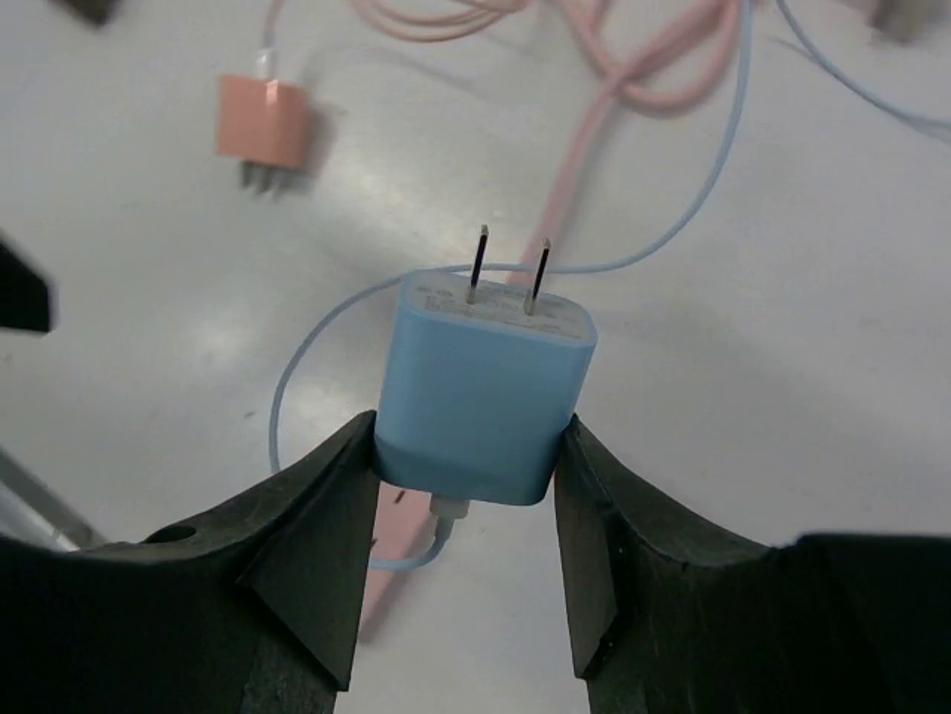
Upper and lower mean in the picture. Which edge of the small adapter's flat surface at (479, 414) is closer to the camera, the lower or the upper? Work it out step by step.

Normal (right, down, forward): x=-0.03, y=0.44, z=-0.90
Result: The upper edge

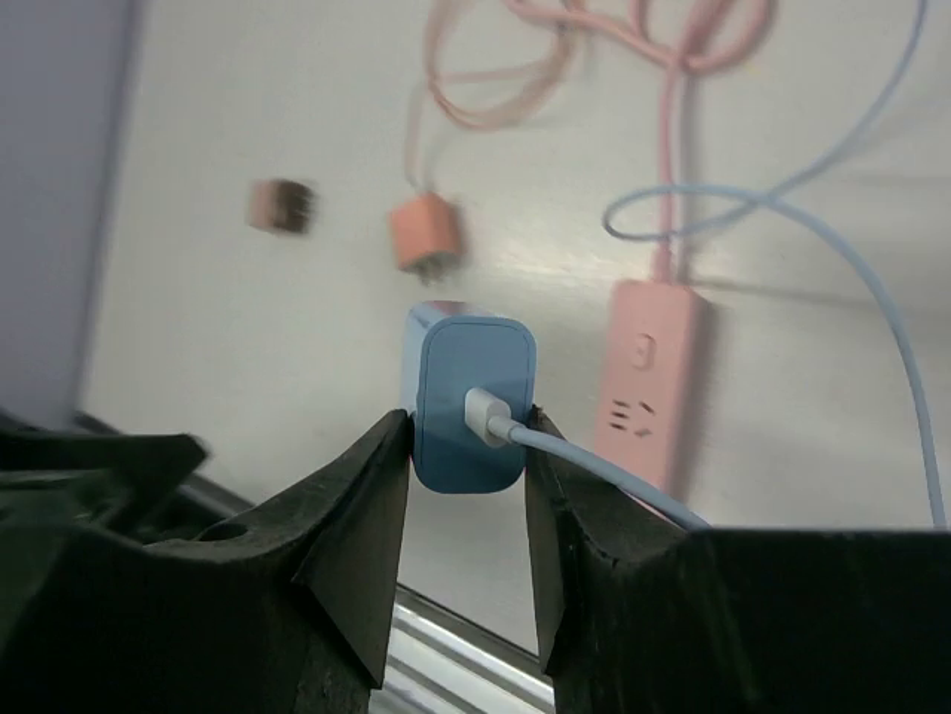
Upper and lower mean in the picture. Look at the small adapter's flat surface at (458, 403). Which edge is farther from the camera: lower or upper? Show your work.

Normal (right, down, forward): x=0.18, y=0.10, z=-0.98
Result: The lower edge

